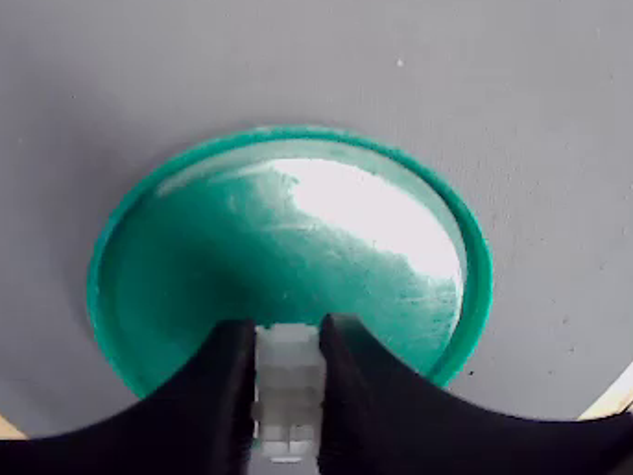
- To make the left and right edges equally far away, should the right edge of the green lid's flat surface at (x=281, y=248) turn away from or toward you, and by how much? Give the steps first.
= Normal (right, down, forward): x=0.09, y=0.24, z=-0.97
Result: Turn it 1° toward me.
